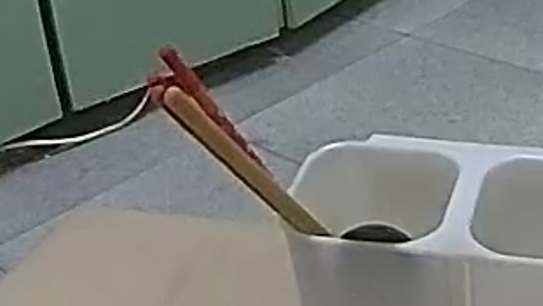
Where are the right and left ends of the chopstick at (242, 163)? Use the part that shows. (323, 241) and (162, 85)
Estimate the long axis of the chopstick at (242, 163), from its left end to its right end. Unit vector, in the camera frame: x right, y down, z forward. [0.54, 0.55, 0.64]
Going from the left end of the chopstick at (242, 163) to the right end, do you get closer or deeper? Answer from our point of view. deeper
